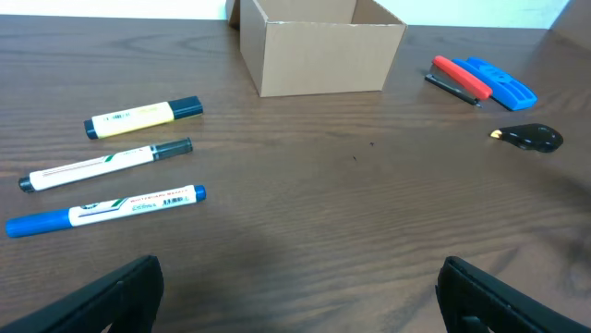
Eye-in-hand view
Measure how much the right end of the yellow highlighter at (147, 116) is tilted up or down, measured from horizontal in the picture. 13° up
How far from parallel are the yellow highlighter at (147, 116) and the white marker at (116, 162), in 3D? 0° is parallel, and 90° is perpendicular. 2°
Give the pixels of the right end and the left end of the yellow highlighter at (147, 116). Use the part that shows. (201, 104) and (85, 130)
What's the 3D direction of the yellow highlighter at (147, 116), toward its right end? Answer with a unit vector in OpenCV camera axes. (0.85, -0.31, 0.44)
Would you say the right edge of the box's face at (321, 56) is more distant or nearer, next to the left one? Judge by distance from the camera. More distant
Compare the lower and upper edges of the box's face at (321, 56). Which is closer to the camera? Upper
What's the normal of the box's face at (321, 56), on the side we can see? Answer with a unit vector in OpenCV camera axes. (0.31, 0.75, -0.59)
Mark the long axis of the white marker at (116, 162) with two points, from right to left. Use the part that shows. (191, 143) and (19, 186)
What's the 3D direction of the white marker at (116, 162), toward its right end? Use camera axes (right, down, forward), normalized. (0.86, -0.28, 0.43)
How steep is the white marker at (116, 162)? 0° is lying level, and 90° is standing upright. 1°
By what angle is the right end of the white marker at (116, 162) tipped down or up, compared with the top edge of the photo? 14° up
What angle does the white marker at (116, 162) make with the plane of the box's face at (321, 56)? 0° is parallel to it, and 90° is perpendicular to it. 12°
